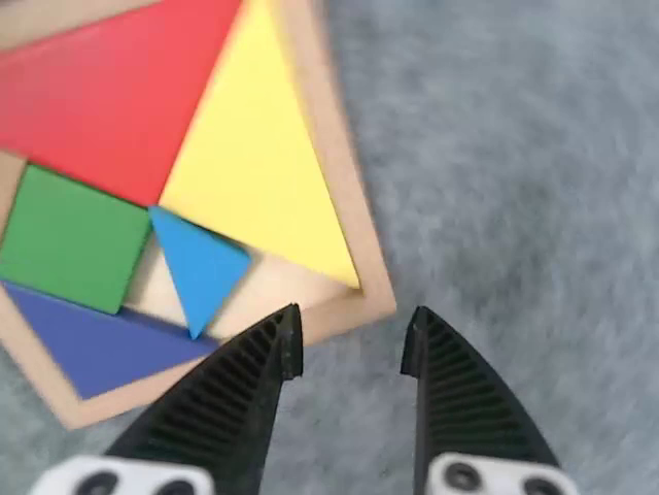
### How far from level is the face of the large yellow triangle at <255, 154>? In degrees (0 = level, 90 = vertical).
2 degrees

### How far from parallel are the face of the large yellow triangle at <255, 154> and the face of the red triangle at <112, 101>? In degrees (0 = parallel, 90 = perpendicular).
2 degrees

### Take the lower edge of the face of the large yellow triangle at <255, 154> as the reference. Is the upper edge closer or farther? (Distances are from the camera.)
closer

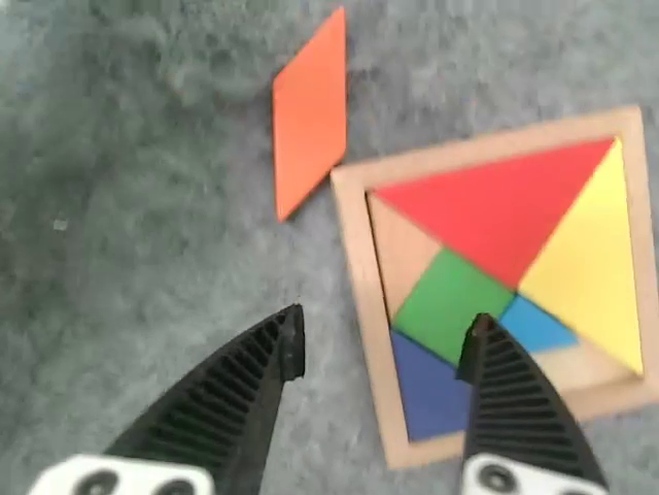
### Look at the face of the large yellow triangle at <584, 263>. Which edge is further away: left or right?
right

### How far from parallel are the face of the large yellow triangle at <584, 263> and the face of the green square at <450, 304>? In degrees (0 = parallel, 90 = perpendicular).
5 degrees

